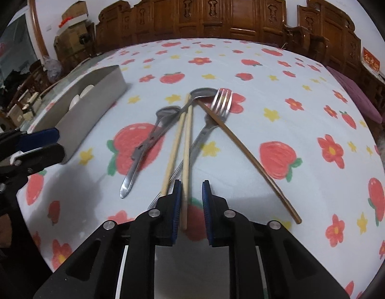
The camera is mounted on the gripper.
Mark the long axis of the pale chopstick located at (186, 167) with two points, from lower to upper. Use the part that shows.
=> (183, 230) and (189, 105)
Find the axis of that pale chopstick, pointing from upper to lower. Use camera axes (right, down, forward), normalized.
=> x=-0.02, y=0.81, z=-0.59
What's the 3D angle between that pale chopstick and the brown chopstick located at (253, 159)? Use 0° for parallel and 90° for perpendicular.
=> 29 degrees.
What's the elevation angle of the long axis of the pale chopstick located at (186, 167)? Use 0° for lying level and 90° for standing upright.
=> 0 degrees.
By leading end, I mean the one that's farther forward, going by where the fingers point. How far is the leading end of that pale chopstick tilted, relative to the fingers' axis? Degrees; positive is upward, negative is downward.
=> 39
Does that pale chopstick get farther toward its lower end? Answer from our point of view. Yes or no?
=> No.
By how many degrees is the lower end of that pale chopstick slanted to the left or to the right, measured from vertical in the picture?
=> Left by 3 degrees.
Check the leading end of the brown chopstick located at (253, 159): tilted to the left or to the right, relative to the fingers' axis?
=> Left.
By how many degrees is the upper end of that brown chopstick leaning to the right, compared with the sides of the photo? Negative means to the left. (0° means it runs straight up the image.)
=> -40
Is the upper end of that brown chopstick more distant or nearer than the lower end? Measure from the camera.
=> More distant.
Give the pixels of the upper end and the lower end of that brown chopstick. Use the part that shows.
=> (198, 100) and (300, 223)
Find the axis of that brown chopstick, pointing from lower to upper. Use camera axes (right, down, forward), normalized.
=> x=-0.47, y=-0.70, z=0.53
